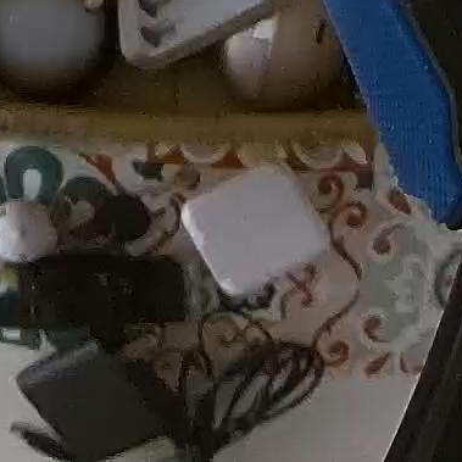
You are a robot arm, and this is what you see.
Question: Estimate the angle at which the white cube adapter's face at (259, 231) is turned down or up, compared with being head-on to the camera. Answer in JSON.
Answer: {"direction": "down", "degrees": 6}

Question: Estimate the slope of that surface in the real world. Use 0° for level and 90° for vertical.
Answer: 2°.

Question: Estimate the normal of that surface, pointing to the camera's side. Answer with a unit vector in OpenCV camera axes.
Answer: (-0.01, 0.10, -1.00)

